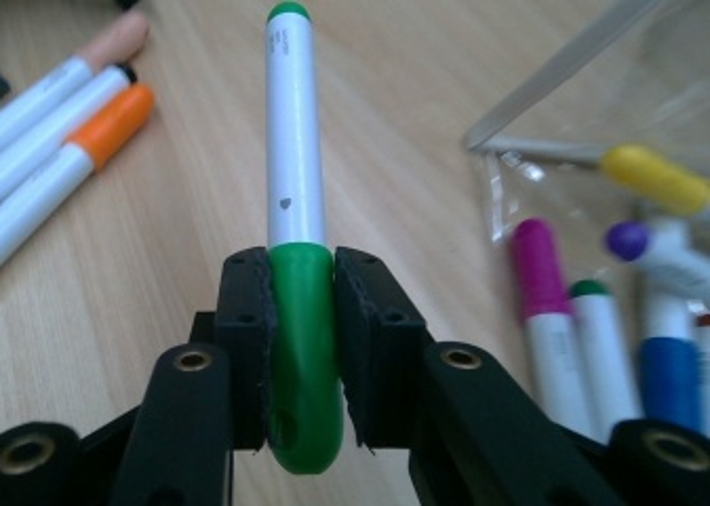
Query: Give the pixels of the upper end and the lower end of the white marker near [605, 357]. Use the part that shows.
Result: [587, 280] and [625, 442]
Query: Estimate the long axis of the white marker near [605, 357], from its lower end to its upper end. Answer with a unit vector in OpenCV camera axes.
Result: (0.06, -0.84, 0.55)
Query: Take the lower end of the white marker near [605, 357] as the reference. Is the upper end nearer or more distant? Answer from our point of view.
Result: more distant
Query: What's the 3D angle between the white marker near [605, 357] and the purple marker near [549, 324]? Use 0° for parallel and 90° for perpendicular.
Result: 3°
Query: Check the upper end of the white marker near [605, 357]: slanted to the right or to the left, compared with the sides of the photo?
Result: left
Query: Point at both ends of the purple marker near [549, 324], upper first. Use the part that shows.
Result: [530, 219] and [568, 438]
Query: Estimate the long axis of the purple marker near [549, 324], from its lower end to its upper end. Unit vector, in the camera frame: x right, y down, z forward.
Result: (0.04, -0.86, 0.51)
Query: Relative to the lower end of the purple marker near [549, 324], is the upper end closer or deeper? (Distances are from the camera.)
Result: deeper
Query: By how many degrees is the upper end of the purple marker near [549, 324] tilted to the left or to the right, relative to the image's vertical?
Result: 10° left
